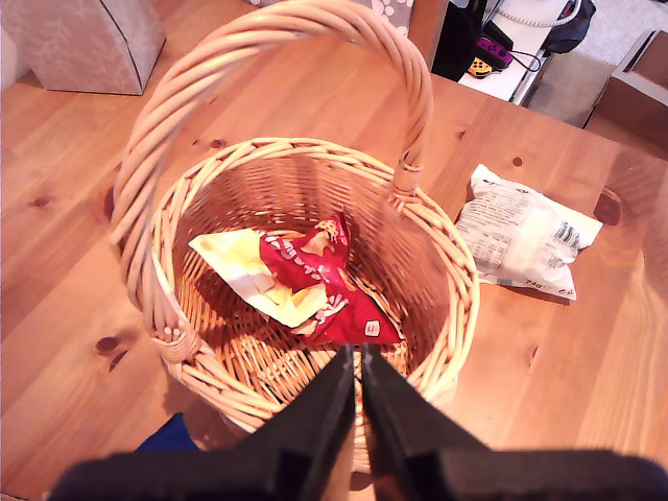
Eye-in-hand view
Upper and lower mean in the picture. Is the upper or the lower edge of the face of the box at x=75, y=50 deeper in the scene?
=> The lower edge
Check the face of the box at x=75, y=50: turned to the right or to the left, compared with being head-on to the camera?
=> To the left
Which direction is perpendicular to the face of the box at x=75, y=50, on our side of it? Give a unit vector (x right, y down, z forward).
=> x=-0.11, y=0.88, z=-0.47
